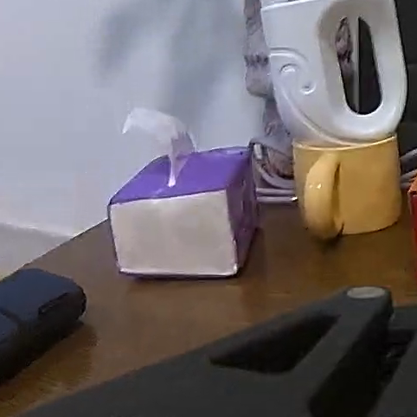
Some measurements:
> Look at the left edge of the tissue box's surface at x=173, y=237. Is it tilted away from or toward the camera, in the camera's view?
Away from the camera
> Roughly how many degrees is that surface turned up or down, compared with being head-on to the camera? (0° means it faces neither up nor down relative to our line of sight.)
Down by 22 degrees
